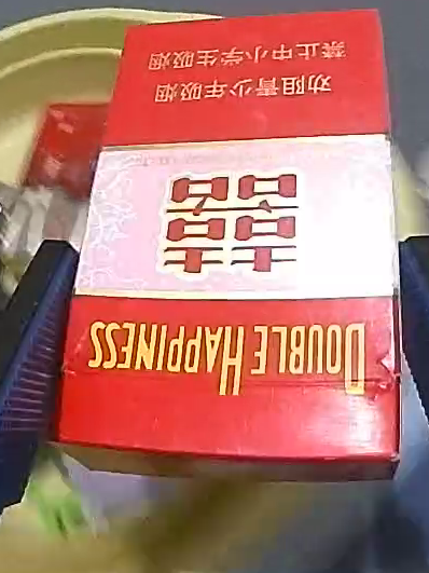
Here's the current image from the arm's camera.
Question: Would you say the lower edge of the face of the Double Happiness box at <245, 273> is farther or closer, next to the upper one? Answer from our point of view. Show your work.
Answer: Normal (right, down, forward): (-0.21, -0.40, -0.89)
Result: Closer.

